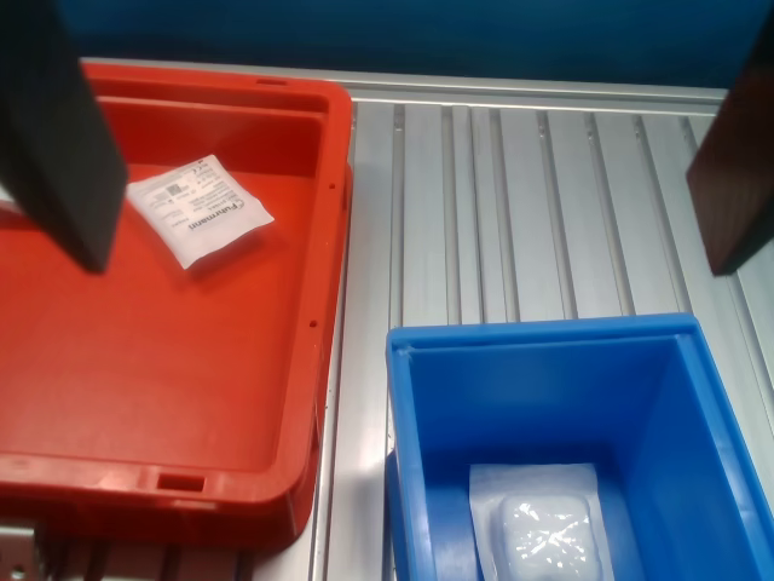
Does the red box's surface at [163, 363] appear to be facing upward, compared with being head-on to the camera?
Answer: yep
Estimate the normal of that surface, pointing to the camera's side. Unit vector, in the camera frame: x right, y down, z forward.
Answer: [0.06, -0.57, -0.82]
